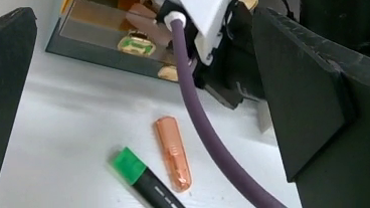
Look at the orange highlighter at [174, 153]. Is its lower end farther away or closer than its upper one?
closer
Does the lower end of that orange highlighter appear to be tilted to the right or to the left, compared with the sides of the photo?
to the right
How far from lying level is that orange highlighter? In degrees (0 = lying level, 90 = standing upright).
4°
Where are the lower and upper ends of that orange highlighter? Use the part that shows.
[184, 192] and [164, 116]
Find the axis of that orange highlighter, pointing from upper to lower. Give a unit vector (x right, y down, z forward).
(0.27, 0.92, -0.28)
